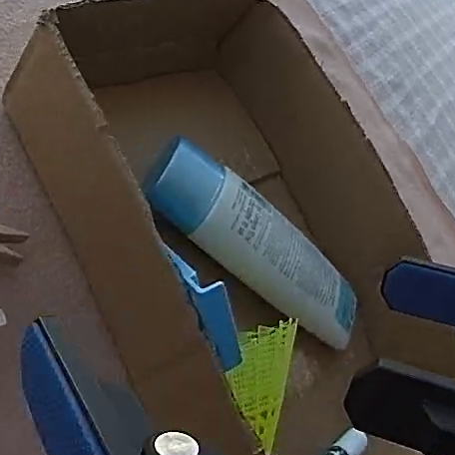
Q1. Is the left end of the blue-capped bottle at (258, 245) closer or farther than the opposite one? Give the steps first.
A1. Ends: left (155, 160); right (355, 334)
Axis, right to left (right, down, forward): x=-0.74, y=-0.58, z=-0.34
Result: Closer

